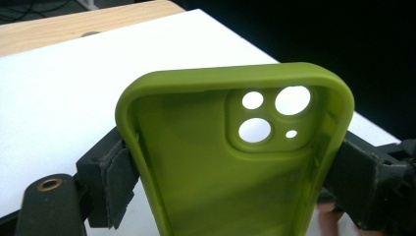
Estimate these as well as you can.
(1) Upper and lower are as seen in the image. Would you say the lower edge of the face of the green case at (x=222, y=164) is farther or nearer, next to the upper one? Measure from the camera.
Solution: farther
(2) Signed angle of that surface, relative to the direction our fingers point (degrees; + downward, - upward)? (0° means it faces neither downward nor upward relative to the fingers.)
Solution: 12
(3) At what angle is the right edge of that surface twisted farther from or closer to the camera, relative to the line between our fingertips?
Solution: farther from the camera by 1°
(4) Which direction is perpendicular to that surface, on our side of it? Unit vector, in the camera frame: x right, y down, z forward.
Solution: (0.02, 0.50, -0.86)
